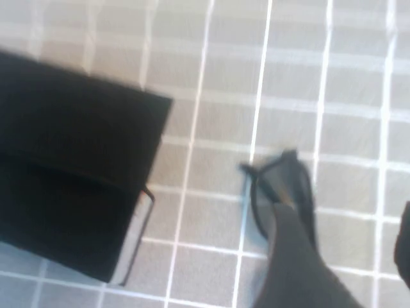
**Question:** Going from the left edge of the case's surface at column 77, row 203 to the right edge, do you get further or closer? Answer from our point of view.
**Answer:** closer

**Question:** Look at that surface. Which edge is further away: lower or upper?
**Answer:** the upper edge

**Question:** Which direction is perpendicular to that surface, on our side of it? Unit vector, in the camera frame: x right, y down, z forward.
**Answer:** (-0.09, -0.26, -0.96)

